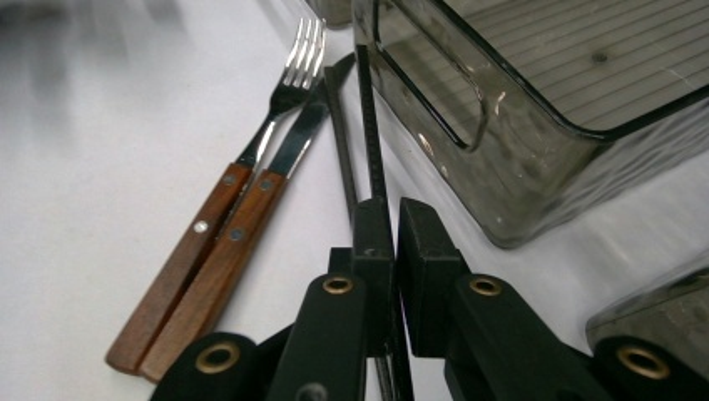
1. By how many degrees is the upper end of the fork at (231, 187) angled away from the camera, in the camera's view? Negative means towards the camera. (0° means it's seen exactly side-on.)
32
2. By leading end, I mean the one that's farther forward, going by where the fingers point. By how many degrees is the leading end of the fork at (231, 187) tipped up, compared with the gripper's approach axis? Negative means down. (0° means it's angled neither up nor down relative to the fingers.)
40
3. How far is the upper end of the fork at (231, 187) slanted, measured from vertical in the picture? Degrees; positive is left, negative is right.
-32
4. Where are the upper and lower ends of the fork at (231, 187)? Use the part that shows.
(329, 28) and (119, 370)
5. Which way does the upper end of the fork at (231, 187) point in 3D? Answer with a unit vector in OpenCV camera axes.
x=0.31, y=-0.80, z=0.51
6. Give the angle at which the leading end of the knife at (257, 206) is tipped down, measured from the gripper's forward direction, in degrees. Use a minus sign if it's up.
-38
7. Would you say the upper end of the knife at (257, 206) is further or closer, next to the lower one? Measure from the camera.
Further.
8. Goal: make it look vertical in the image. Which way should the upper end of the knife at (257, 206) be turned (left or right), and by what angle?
Turn it 30° left.
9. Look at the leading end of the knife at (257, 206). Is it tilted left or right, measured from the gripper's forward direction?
Right.
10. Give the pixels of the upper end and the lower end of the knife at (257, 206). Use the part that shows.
(348, 52) and (154, 382)
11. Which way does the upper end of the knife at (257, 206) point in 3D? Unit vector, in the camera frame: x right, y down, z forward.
x=0.33, y=-0.78, z=0.53
